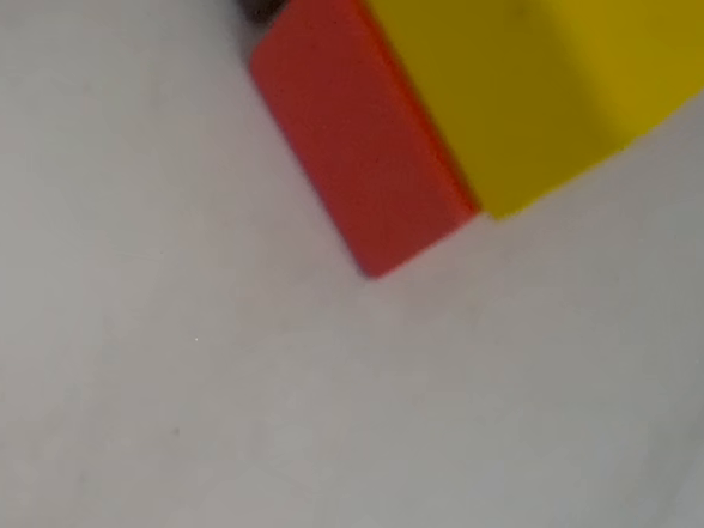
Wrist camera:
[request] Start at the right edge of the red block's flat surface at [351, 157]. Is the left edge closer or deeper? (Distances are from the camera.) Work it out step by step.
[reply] Normal (right, down, forward): [-0.54, 0.40, -0.74]
Result: deeper
